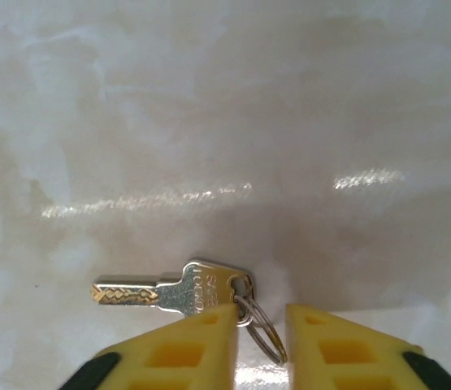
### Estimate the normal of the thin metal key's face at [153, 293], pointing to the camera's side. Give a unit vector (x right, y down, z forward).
x=-0.17, y=0.21, z=-0.96

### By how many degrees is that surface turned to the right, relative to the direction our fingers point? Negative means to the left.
-4

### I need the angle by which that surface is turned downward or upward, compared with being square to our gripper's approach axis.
upward by 13°

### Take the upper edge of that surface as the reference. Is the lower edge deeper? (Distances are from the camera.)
yes

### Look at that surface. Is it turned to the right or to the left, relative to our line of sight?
to the left

